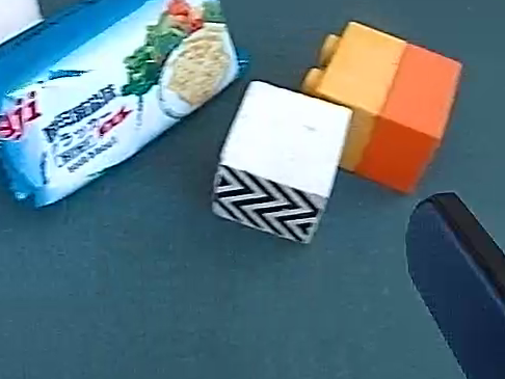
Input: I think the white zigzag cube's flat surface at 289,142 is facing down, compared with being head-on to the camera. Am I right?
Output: no
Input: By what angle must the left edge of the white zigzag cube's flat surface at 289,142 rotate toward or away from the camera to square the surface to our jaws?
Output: turn it toward the camera by 2 deg
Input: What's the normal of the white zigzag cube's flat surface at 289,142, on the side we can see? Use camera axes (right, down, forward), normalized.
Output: x=0.10, y=-0.48, z=-0.87
